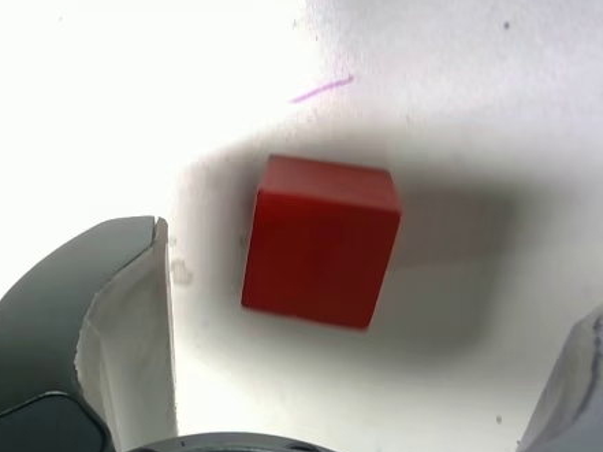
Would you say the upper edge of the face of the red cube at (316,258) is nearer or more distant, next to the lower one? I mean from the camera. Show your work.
Normal (right, down, forward): [-0.03, 0.41, -0.91]
Result: nearer
